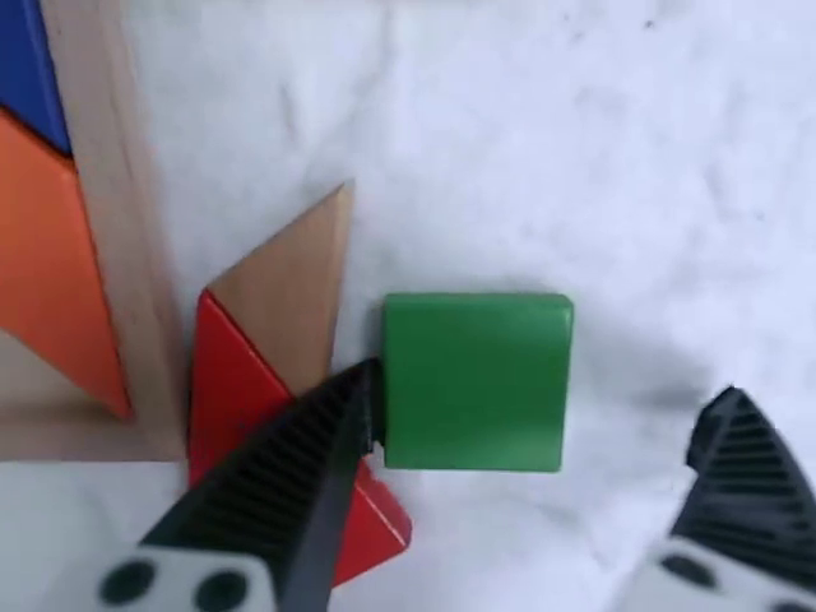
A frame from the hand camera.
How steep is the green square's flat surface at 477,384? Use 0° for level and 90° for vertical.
1°

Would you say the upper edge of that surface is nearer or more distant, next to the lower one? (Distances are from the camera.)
nearer

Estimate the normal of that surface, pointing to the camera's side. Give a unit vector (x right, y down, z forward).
(-0.10, 0.29, -0.95)

